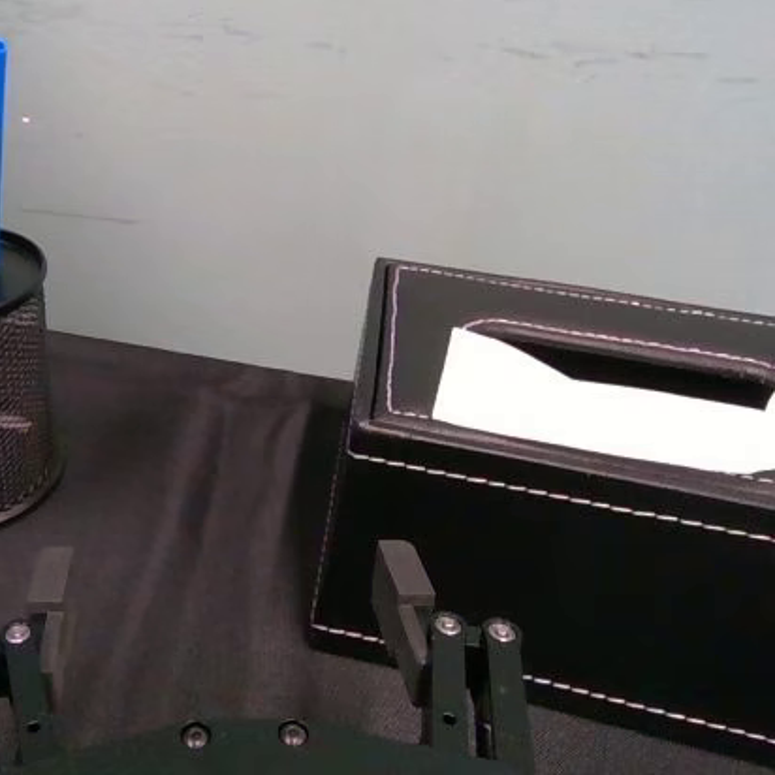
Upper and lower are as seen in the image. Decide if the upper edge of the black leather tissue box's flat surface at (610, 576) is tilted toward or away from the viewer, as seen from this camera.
toward the viewer

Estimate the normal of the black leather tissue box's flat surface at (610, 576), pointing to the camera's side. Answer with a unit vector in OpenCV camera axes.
x=-0.04, y=0.55, z=-0.83

